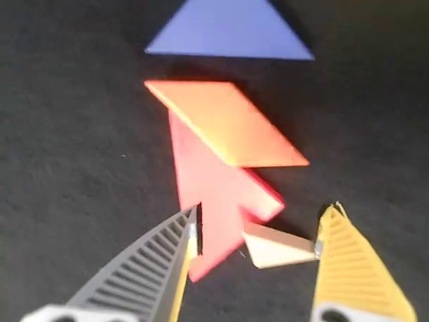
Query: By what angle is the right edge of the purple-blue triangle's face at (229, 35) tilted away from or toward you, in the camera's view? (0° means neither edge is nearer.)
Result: toward me by 5°
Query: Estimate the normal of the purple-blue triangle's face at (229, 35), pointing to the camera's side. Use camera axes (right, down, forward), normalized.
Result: (-0.14, 0.38, -0.91)
